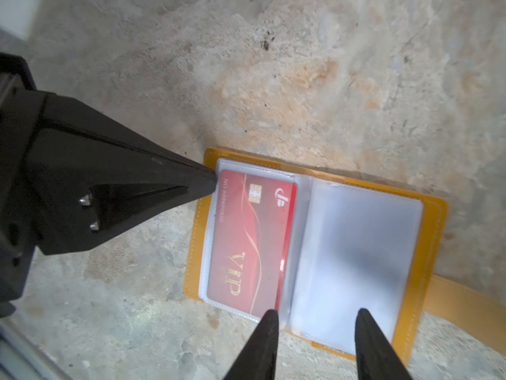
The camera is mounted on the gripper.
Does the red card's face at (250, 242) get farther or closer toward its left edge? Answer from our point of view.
Farther.

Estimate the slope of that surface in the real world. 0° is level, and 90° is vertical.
1°.

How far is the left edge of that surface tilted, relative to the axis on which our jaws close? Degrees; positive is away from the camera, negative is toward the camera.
16

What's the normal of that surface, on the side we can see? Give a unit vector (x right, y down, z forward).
[-0.50, 0.06, -0.87]

